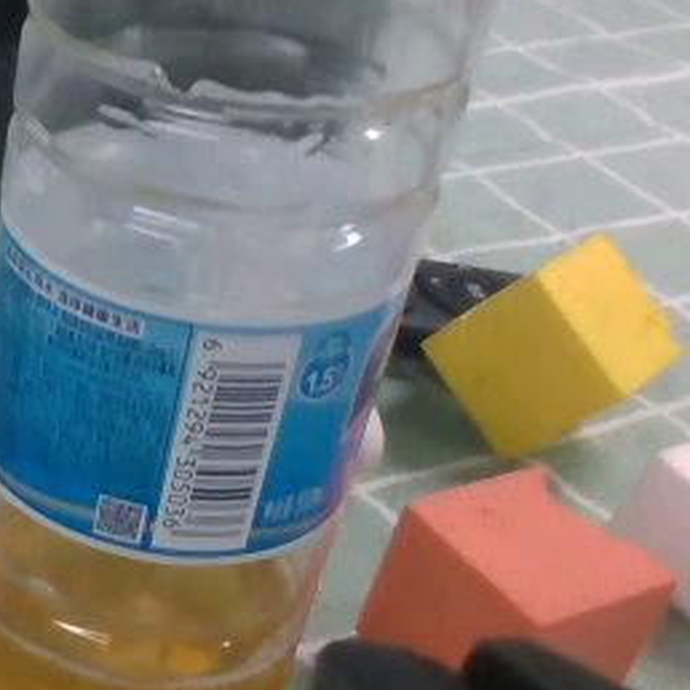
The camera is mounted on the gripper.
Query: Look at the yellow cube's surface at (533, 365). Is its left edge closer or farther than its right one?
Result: Farther.
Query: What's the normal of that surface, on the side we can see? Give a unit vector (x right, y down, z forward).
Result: [-0.61, 0.13, -0.78]
